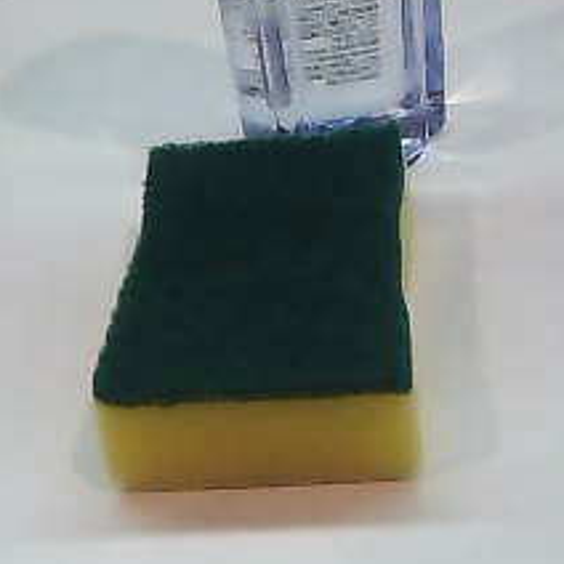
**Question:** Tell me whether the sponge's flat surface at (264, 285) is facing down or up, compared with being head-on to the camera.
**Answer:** Up

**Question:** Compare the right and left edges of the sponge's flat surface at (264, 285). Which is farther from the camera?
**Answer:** The left edge

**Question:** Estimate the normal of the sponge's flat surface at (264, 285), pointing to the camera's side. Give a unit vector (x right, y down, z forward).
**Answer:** (-0.13, -0.76, -0.63)

